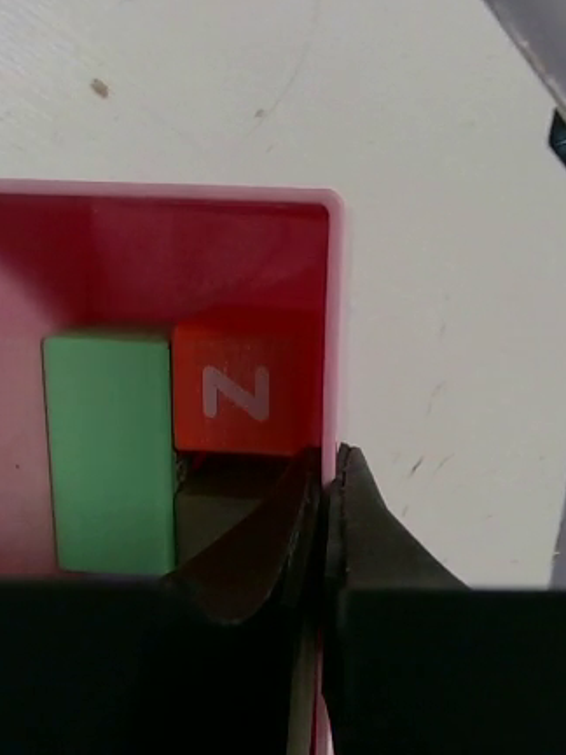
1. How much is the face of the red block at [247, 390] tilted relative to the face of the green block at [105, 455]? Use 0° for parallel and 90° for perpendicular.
3°
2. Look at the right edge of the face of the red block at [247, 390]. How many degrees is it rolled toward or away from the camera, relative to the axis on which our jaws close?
0°
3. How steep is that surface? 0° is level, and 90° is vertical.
47°
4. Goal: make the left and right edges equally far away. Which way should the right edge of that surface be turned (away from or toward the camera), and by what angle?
Turn it 10° away from the camera
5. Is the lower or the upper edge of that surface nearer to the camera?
Upper
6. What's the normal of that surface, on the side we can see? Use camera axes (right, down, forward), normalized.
[-0.12, 0.21, -0.97]
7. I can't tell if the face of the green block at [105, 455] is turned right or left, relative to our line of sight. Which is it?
Left
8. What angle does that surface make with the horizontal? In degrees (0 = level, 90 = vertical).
47°
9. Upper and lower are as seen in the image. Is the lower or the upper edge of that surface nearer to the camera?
Upper
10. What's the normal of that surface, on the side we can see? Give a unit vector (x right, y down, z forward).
[-0.13, 0.16, -0.98]
